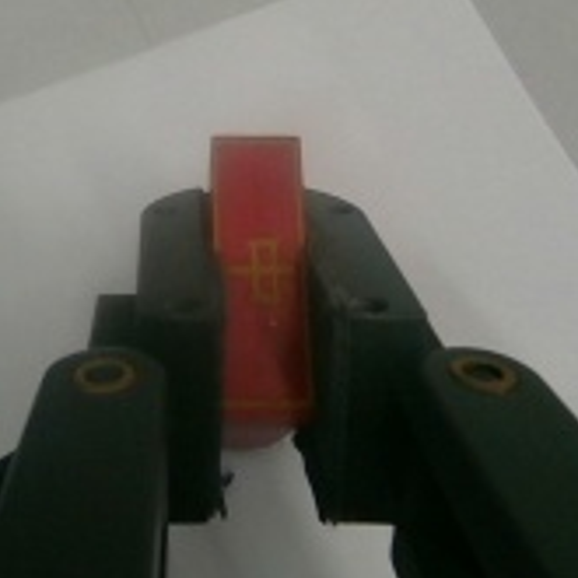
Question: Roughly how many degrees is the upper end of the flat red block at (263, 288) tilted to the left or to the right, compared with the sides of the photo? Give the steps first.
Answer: Ends: upper (254, 136); lower (273, 446)
Result: Left by 3 degrees.

